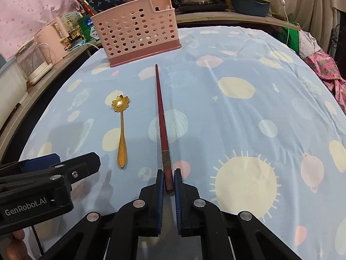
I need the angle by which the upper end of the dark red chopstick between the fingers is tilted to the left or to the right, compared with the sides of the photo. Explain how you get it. Ends: upper (156,64); lower (170,194)
Result: 6 deg to the left
